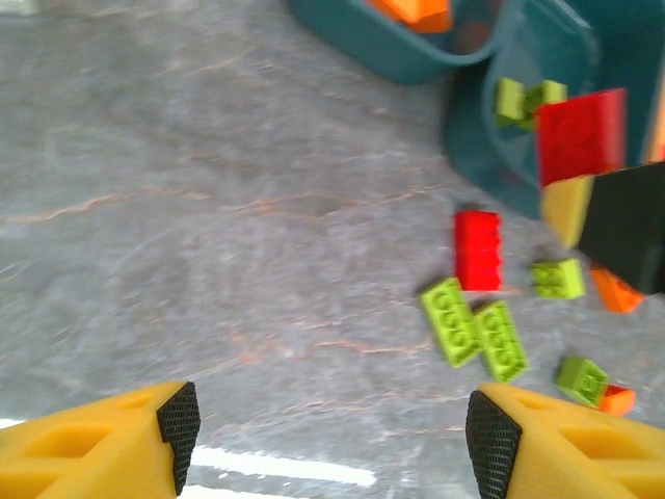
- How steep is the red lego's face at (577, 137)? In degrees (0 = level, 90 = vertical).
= 67 degrees.
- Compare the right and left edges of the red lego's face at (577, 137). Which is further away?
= Left.
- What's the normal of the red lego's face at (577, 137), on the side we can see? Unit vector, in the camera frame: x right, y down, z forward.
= [-0.68, 0.18, -0.71]
